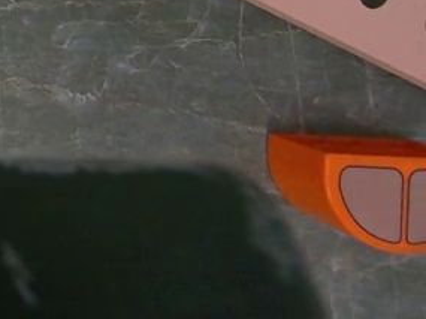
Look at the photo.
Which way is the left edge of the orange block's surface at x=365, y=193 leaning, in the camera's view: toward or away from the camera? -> Toward
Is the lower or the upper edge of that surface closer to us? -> Upper
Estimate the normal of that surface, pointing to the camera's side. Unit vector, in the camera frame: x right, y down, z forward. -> x=0.54, y=0.26, z=-0.80
